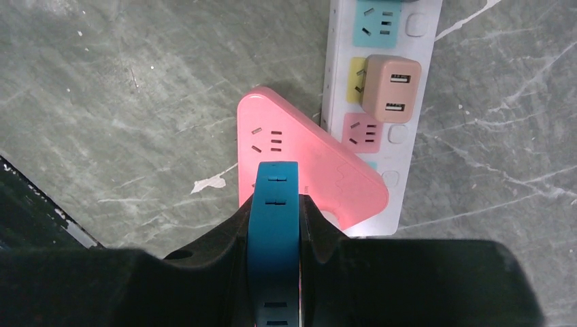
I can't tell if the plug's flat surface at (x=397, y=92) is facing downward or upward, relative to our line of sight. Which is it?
down
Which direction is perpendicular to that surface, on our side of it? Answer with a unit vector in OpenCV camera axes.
(0.04, 0.39, -0.92)
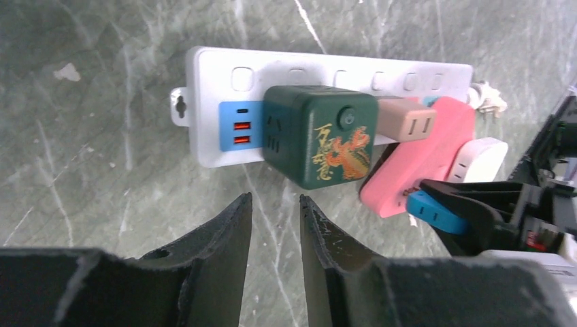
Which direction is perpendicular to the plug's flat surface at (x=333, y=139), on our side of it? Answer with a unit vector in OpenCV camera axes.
(0.49, 0.28, -0.82)
